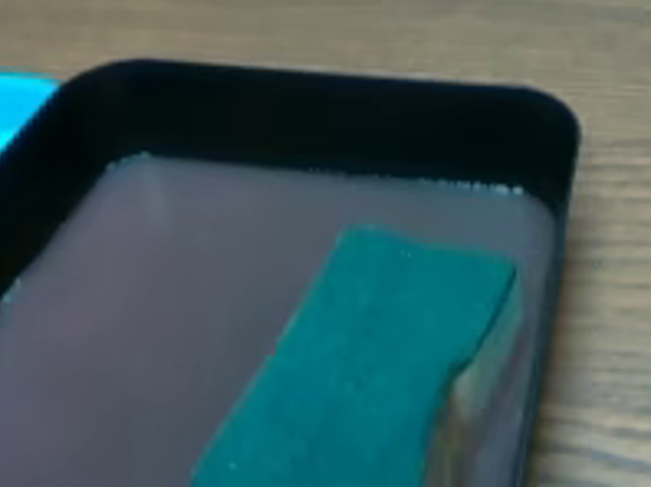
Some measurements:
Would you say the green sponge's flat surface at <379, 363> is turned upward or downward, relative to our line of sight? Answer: up
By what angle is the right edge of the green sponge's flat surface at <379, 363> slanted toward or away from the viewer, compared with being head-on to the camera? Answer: toward by 7 deg
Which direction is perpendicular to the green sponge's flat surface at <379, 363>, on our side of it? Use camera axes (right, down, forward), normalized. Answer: (-0.11, -0.73, -0.67)
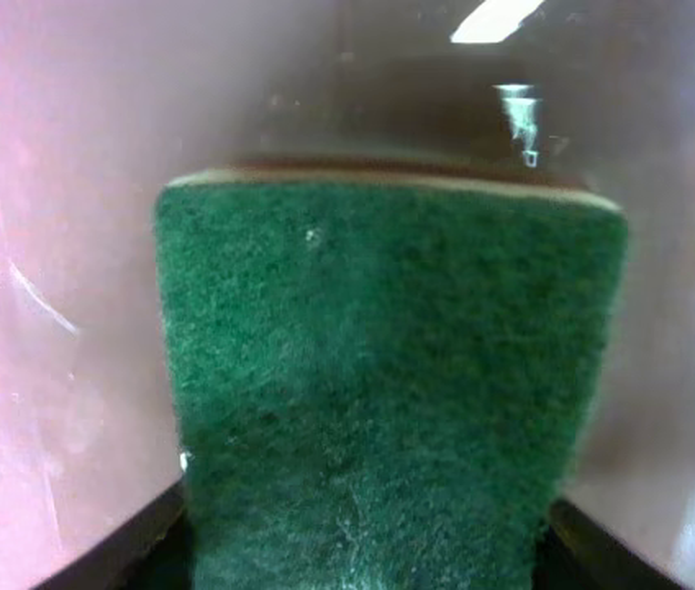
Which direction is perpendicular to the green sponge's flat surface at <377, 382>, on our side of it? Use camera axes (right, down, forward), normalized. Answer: (-0.09, 0.27, -0.96)
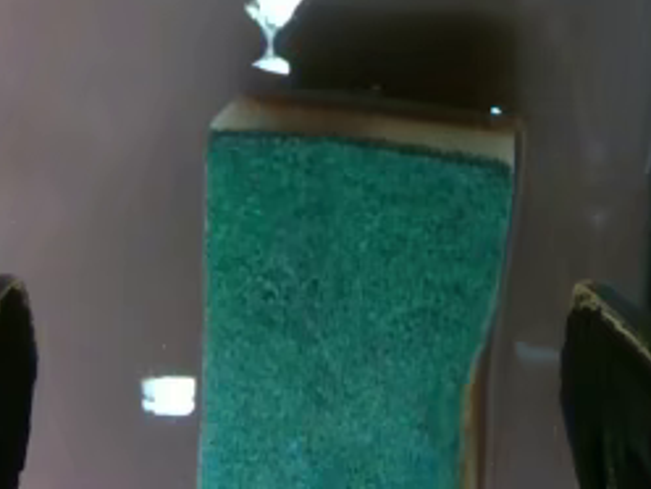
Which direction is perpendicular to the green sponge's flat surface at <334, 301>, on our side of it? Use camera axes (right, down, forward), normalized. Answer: (-0.13, 0.40, -0.91)
